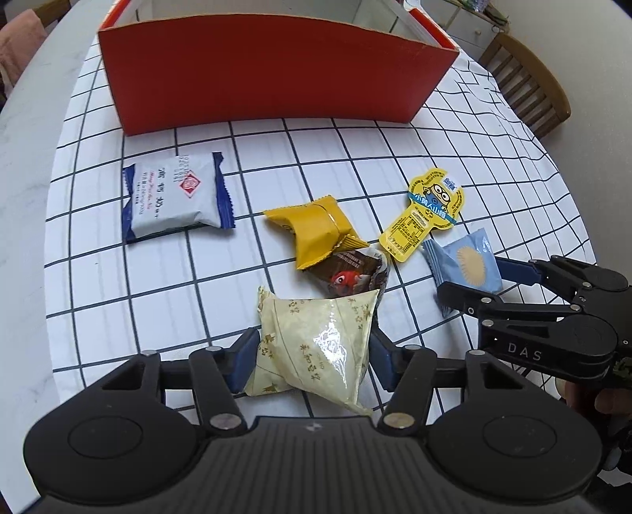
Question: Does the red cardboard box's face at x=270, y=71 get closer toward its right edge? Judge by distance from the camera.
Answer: no

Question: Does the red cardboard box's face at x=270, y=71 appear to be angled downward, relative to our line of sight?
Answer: yes

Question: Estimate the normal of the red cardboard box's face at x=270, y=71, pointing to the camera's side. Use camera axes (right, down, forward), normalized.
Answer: [0.21, 0.96, -0.21]

